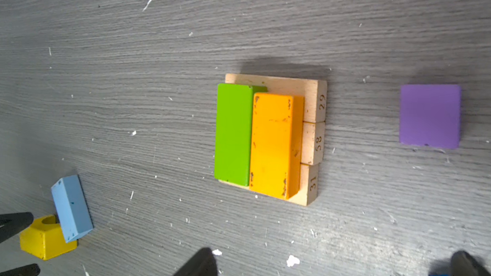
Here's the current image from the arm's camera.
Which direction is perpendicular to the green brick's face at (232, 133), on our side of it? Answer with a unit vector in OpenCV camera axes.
x=-0.67, y=0.11, z=-0.74

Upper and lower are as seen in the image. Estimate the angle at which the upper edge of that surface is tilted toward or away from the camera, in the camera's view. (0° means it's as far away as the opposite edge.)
toward by 8°

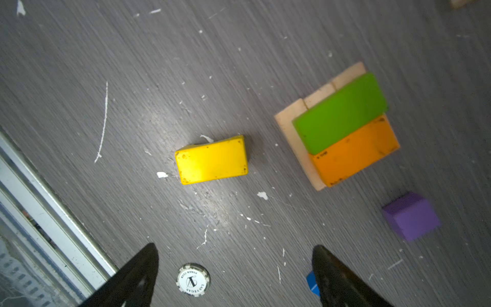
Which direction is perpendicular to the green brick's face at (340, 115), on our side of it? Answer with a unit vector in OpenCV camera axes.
x=-0.02, y=0.16, z=-0.99

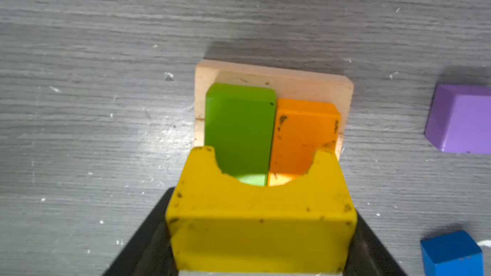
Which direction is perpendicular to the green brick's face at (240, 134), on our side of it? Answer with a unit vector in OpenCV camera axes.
x=-0.09, y=0.48, z=-0.87

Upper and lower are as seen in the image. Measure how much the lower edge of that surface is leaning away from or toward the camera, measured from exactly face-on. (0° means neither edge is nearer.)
away by 28°

